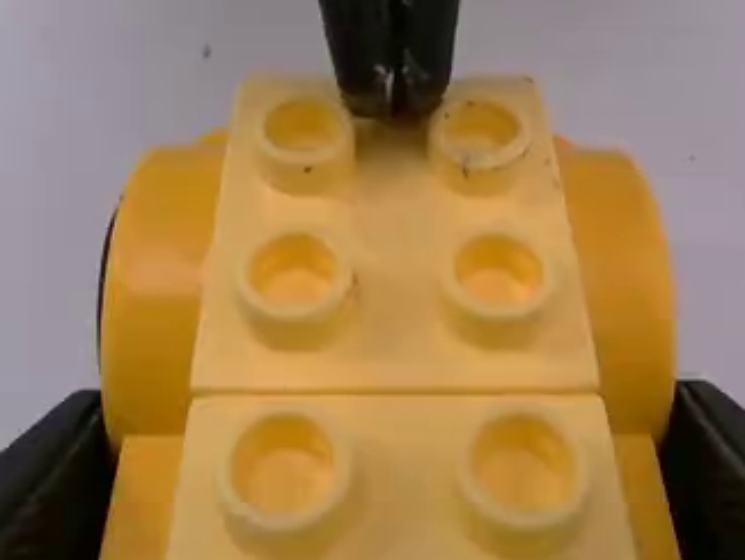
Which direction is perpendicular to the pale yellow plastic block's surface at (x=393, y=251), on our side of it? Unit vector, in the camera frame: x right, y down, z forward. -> x=0.00, y=-0.54, z=-0.84
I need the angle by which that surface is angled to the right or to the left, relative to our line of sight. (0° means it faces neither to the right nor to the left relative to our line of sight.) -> 1 deg right.
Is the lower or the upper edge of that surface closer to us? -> Lower.
